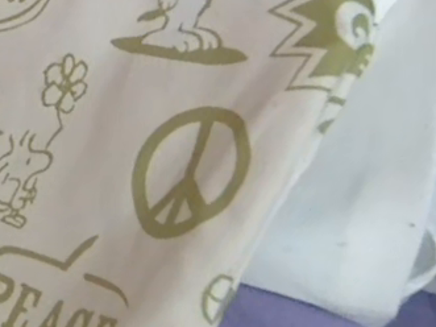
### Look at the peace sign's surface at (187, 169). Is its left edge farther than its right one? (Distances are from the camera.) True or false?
true

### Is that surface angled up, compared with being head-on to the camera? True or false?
true

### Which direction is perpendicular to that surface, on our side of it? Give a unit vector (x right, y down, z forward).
[-0.44, -0.49, -0.75]

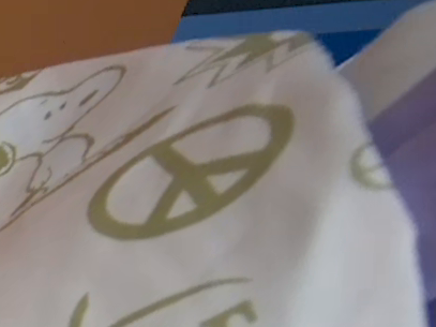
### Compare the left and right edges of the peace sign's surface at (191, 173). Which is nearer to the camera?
right

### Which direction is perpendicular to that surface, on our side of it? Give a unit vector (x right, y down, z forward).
[-0.30, -0.59, -0.75]

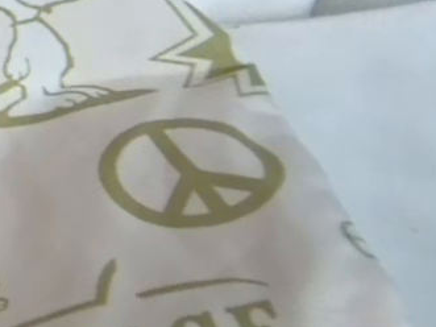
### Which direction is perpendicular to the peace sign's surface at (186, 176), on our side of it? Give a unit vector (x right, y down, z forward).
[-0.12, -0.62, -0.77]

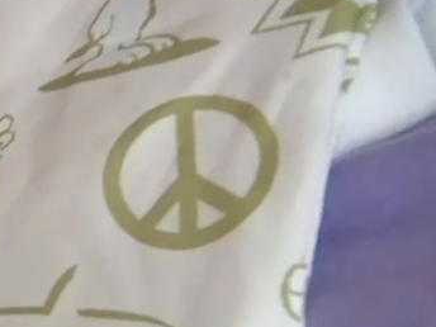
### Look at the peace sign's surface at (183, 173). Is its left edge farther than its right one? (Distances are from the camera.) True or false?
true

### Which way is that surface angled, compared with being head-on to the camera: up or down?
up

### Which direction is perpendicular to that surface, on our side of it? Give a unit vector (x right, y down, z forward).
[-0.27, -0.46, -0.85]

